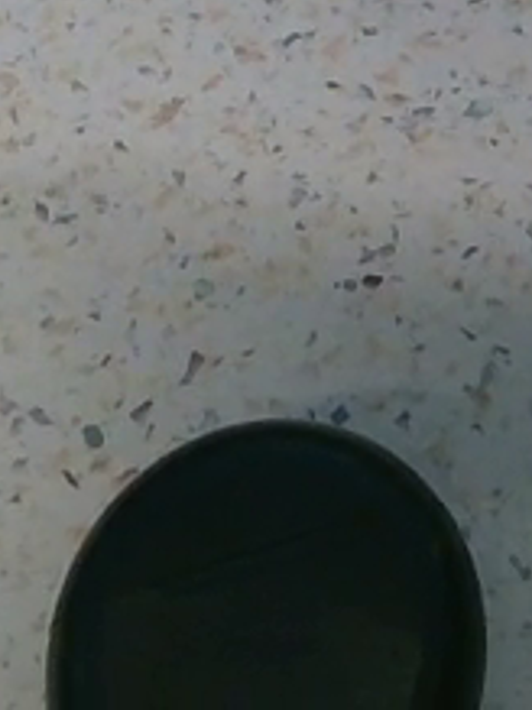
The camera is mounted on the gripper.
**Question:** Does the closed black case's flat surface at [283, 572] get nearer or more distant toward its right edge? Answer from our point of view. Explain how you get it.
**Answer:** Normal (right, down, forward): (-0.15, -0.40, -0.90)
Result: Nearer

